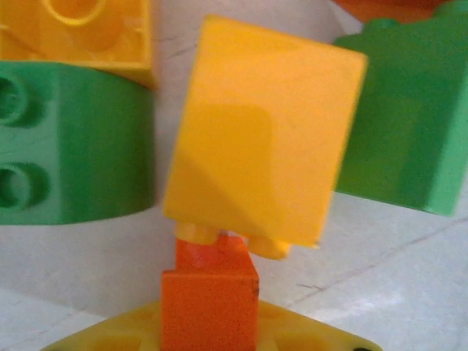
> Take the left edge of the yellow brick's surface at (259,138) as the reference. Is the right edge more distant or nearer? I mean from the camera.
more distant
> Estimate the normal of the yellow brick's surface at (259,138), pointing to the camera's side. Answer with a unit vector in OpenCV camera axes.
x=0.13, y=0.04, z=-0.99
